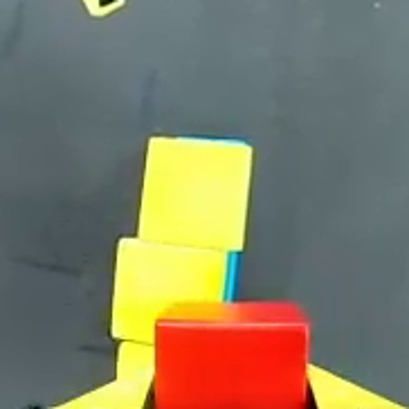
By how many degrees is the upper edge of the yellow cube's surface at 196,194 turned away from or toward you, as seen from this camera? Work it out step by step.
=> Normal (right, down, forward): x=-0.08, y=-0.02, z=-1.00
Result: away by 2 degrees
